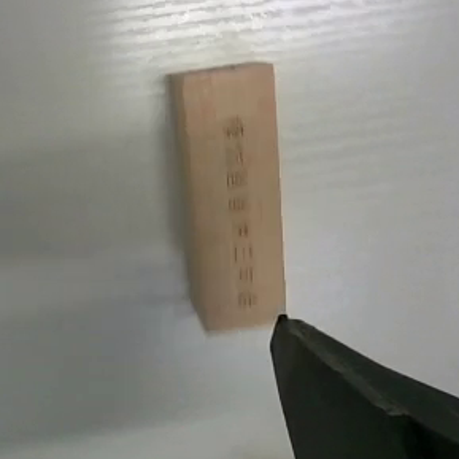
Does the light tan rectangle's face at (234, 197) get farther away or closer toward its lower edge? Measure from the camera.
farther away
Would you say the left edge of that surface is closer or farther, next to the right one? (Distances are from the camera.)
closer
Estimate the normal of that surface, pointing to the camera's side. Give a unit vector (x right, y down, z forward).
[0.26, 0.29, -0.92]
